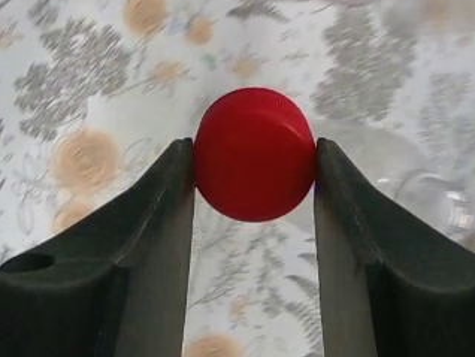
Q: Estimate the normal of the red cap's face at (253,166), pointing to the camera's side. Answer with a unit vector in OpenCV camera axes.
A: (-0.01, 0.42, -0.91)
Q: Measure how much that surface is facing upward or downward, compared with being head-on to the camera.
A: Down by 24 deg
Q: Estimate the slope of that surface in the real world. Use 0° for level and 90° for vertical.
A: 27 deg
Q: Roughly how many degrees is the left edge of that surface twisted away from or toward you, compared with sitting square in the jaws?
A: Toward by 2 deg
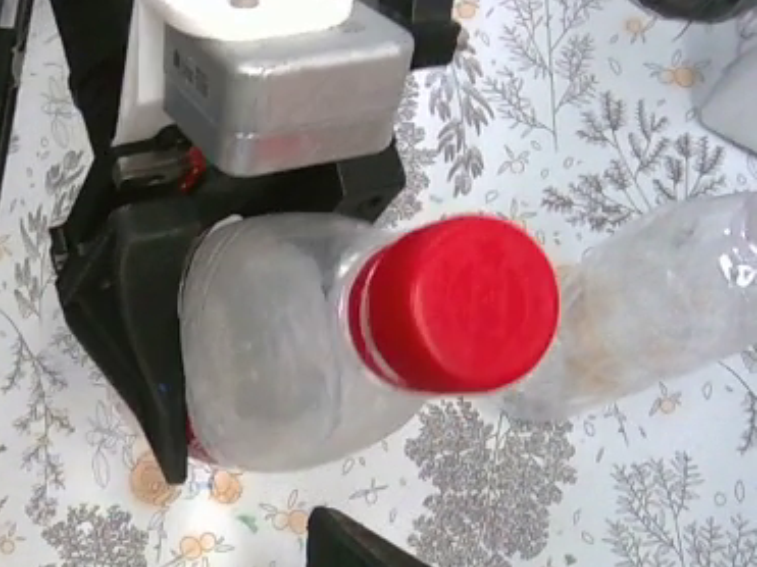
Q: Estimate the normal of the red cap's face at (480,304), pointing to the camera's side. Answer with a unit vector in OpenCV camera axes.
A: (0.40, -0.04, -0.92)
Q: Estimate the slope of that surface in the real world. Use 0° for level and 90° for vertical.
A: 20 deg
